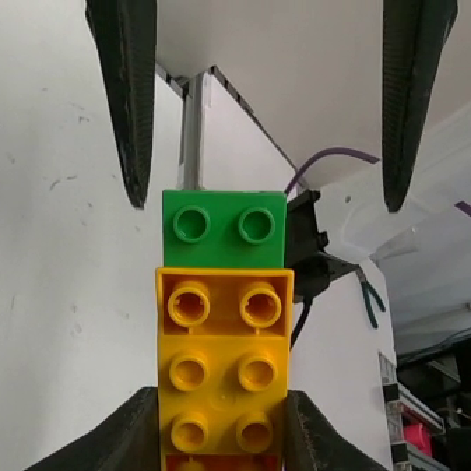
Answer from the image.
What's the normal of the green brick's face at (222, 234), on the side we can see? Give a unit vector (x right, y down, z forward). [0.01, -0.14, -0.99]
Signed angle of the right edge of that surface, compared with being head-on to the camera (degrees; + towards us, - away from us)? 0
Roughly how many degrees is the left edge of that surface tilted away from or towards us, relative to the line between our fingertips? 2° towards.
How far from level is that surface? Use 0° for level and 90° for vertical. 58°.
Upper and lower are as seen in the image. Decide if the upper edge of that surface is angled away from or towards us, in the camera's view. Away.
